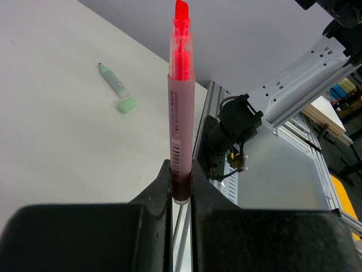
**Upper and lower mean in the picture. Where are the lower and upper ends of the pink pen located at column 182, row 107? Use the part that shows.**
column 181, row 204 and column 182, row 0

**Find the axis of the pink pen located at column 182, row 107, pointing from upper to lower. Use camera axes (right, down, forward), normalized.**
x=0.00, y=0.78, z=0.63

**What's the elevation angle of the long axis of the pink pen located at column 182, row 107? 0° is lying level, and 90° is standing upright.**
58°

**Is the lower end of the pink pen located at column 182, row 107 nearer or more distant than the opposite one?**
More distant

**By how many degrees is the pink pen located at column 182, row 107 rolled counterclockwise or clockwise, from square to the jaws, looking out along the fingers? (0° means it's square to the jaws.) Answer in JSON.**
{"direction": "clockwise", "degrees": 1}

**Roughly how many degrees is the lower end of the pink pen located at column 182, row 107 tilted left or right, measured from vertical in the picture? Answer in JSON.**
{"direction": "none", "degrees": 0}

